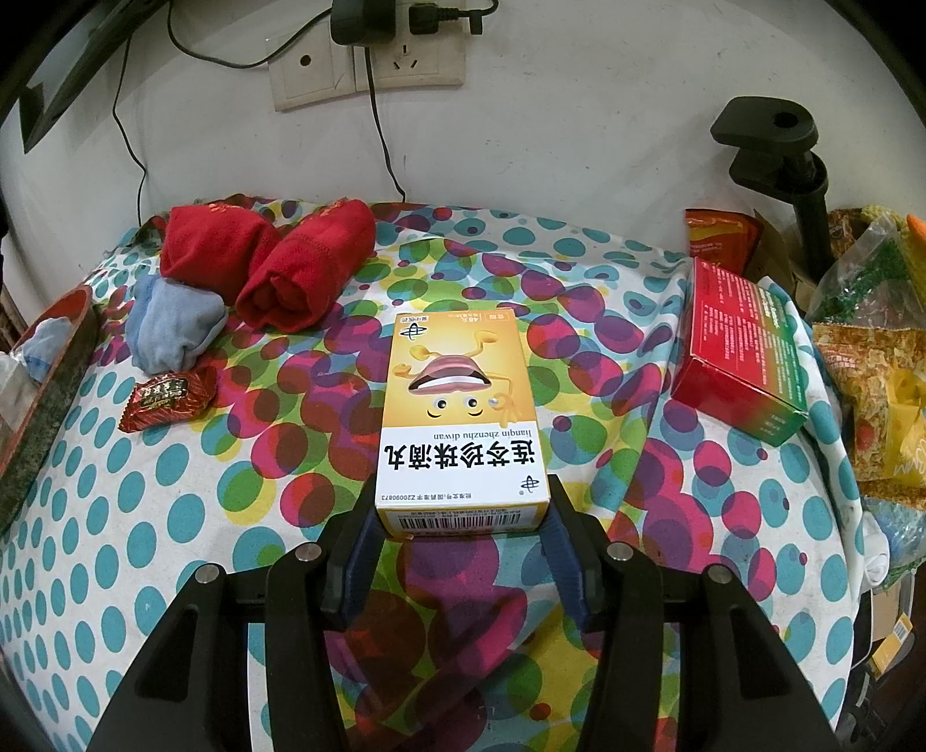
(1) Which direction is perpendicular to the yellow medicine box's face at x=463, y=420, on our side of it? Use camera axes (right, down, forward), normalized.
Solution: [-0.03, -0.65, -0.76]
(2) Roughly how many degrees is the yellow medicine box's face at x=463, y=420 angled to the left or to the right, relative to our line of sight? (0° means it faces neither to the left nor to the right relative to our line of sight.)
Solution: 2° to the left
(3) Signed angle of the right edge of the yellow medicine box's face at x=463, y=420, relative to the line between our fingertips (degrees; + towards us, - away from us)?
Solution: 2
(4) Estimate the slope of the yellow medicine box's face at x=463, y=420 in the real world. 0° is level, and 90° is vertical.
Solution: 1°
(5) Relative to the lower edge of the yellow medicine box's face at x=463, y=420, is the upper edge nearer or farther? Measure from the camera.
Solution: farther
